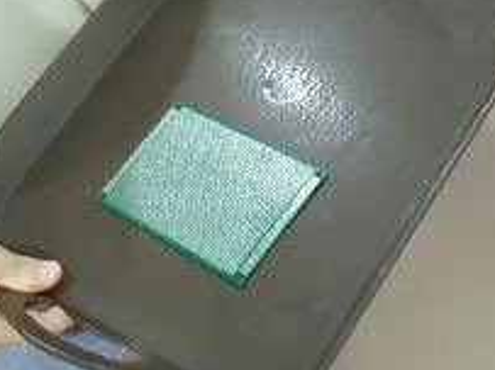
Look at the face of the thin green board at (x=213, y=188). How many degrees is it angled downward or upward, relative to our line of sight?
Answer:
35° upward
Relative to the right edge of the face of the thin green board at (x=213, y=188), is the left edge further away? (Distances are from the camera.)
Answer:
Yes
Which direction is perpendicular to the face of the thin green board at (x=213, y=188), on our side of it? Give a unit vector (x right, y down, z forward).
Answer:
[-0.34, -0.53, -0.77]
